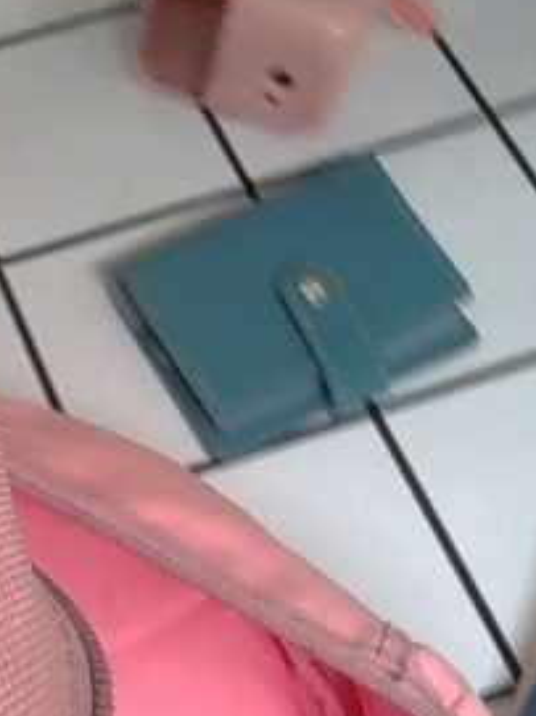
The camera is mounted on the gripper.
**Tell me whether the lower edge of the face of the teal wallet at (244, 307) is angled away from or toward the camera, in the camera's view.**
Toward

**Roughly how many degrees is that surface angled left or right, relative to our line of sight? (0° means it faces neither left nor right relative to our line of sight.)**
15 degrees right

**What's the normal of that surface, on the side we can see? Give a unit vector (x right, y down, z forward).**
(0.24, -0.49, -0.84)

